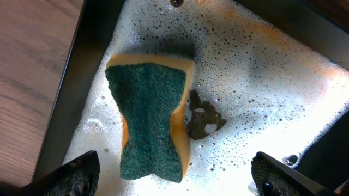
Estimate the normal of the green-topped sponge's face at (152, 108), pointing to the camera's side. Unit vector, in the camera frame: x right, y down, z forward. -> x=-0.06, y=0.35, z=-0.93
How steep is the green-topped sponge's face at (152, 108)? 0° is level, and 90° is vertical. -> 1 degree
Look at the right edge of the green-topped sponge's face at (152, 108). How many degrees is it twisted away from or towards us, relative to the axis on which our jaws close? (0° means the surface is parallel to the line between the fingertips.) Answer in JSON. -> {"direction": "towards", "degrees": 3}
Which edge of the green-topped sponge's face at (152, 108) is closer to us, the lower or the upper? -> upper
